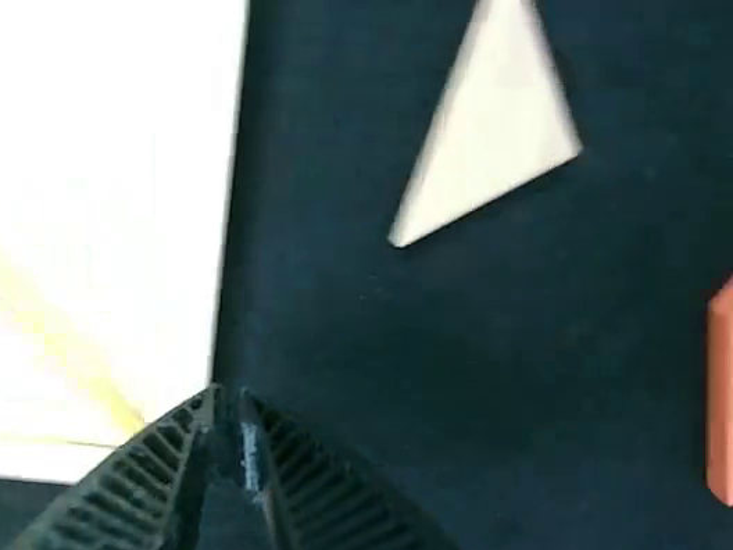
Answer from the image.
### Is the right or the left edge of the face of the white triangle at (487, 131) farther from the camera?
The right edge

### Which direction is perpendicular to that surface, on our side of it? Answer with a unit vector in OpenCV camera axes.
x=0.11, y=0.29, z=-0.95

